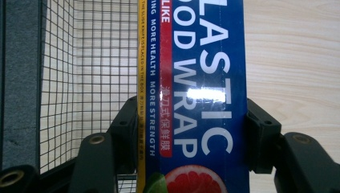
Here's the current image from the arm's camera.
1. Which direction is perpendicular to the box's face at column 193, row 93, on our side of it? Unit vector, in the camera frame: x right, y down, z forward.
x=0.12, y=-0.12, z=-0.99
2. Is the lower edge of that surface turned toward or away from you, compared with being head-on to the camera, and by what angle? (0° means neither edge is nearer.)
toward me by 8°
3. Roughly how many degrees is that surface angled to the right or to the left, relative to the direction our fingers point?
to the right by 8°
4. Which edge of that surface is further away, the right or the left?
the right edge
